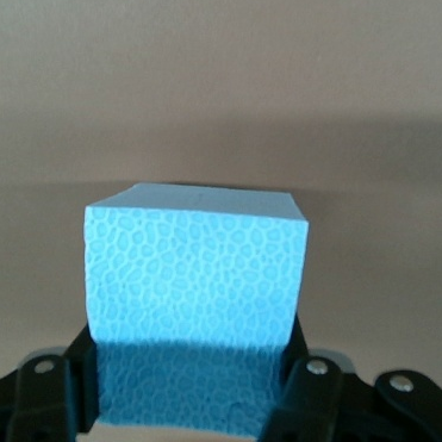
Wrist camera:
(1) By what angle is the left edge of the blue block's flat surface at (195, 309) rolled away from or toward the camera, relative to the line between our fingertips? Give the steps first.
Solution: Normal (right, down, forward): x=-0.04, y=0.28, z=-0.96
Line between the fingertips: x=1.00, y=-0.01, z=-0.01
Result: 2 degrees away
